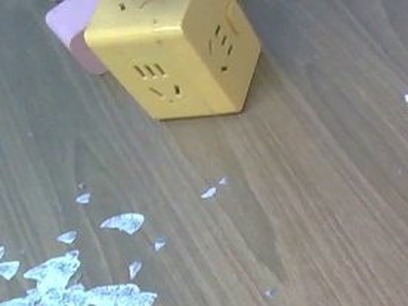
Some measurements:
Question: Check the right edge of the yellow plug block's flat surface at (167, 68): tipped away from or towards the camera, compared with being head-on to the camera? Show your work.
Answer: Normal (right, down, forward): [-0.27, 0.76, -0.58]
Result: Towards the camera

